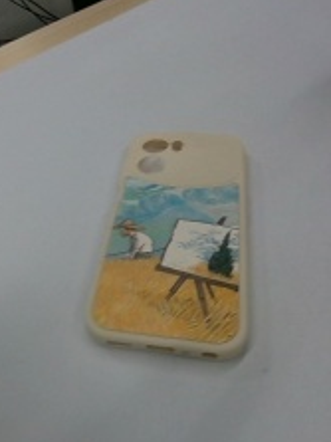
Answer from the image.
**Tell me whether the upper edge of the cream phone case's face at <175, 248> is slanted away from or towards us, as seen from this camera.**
Away from us.

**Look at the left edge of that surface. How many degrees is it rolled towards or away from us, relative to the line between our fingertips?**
Away from us by 3°.

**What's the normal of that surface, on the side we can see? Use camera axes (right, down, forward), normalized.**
x=0.02, y=-0.71, z=-0.70

